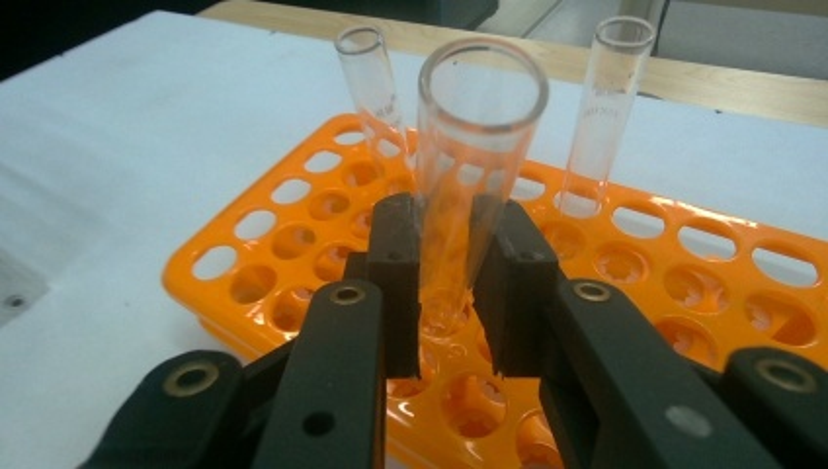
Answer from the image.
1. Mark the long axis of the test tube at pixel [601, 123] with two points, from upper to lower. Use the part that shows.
[629, 16] and [576, 217]
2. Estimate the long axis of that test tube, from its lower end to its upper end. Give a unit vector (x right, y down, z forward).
x=-0.16, y=-0.55, z=-0.82
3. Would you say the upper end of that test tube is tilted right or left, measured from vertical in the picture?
Right
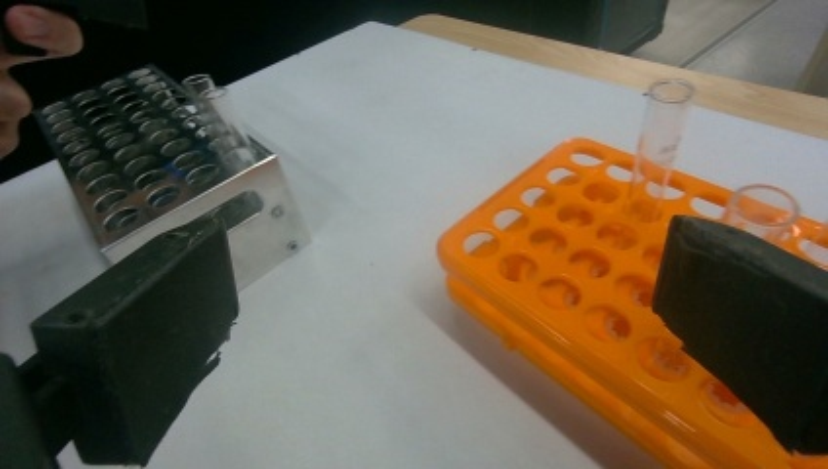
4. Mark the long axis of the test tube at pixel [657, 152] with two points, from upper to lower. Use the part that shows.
[675, 78] and [640, 220]
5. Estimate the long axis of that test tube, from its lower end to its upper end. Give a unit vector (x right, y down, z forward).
x=-0.26, y=-0.58, z=-0.77
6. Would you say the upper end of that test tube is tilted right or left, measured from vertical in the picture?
Right
